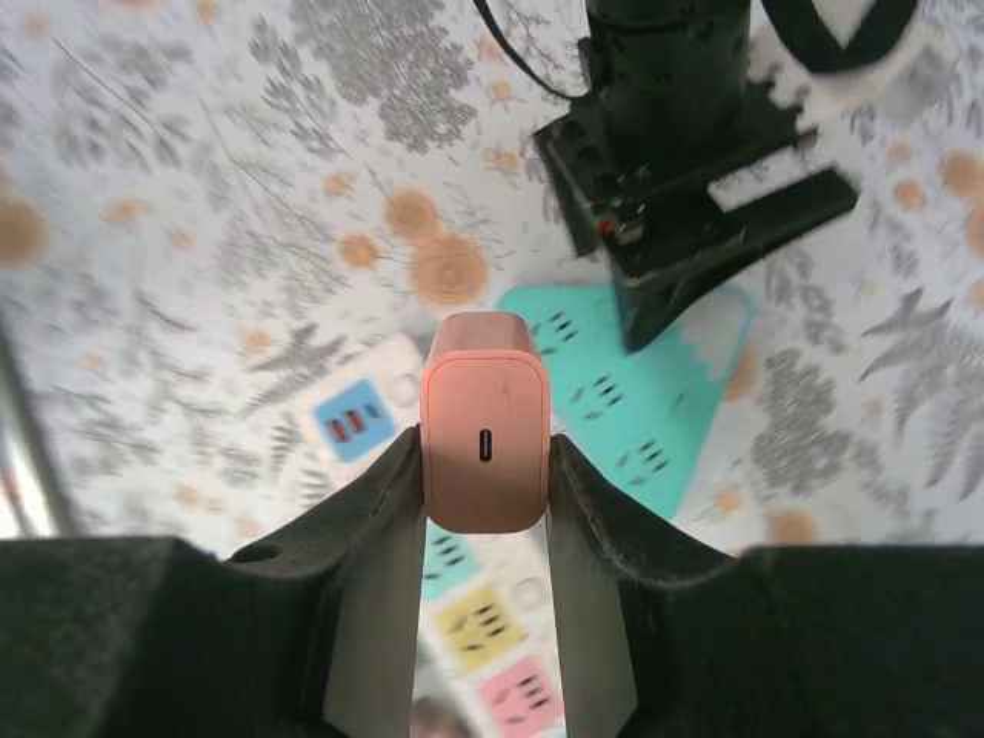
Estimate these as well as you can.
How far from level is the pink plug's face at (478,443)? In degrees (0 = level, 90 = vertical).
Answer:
16 degrees
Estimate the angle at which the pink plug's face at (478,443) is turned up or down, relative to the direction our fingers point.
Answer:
Up by 41 degrees
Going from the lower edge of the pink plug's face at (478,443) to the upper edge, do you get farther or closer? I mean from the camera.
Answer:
Closer
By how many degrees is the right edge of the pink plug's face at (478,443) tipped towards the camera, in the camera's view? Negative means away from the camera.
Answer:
0
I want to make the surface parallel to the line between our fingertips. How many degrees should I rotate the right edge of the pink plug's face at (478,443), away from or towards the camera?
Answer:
Turn it towards the camera by 1 degree
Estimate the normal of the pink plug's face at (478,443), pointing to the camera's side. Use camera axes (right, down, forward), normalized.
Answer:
[0.01, 0.16, -0.99]
